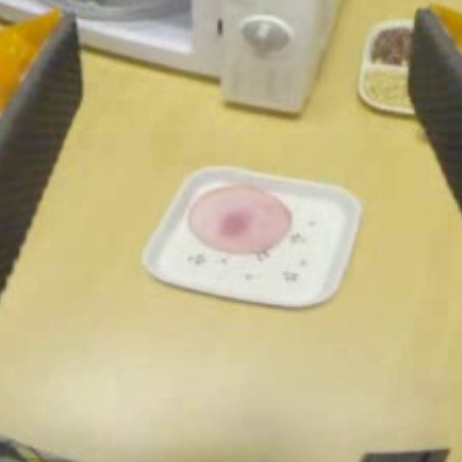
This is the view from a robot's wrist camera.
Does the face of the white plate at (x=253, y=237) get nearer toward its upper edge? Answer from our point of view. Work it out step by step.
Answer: Normal (right, down, forward): x=0.07, y=-0.46, z=-0.88
Result: no
